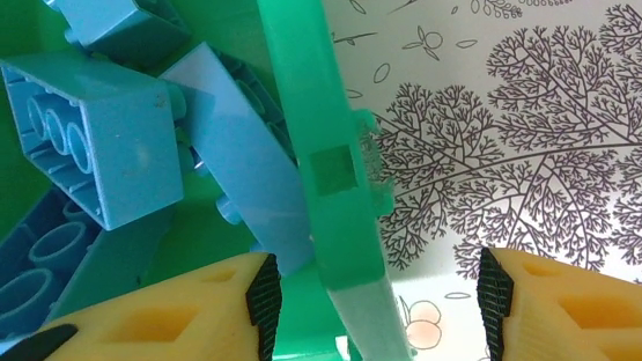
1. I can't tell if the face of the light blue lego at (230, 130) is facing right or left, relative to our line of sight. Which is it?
left
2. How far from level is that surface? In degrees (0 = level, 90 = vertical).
3 degrees
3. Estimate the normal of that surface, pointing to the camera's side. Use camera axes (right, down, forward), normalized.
(-0.22, 0.03, -0.97)
